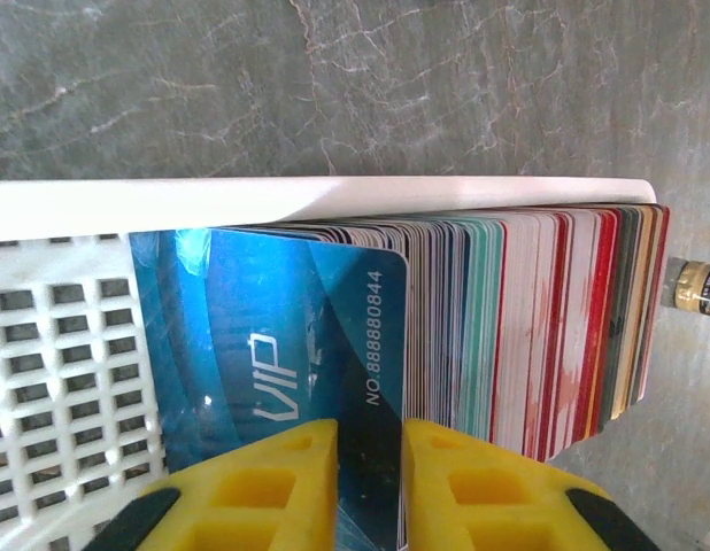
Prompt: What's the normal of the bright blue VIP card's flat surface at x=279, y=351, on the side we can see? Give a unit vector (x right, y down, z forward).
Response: x=-0.52, y=0.25, z=-0.82

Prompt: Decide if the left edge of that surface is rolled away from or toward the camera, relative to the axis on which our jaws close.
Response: away

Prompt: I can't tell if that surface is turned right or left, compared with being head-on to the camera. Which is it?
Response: left

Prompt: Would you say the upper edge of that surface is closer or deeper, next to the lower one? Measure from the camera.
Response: closer

